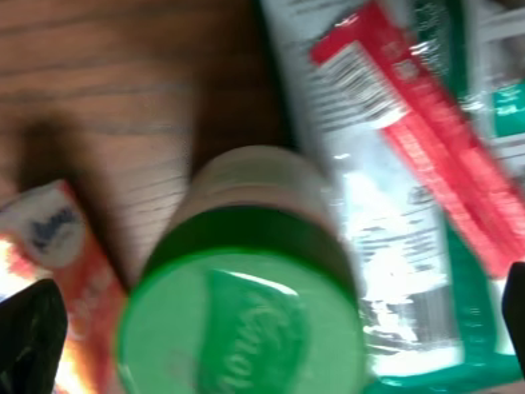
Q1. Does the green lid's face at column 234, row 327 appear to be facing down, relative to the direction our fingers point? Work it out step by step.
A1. Normal (right, down, forward): x=-0.07, y=0.32, z=-0.94
Fingers: x=0.03, y=-0.51, z=0.86
Result: No.

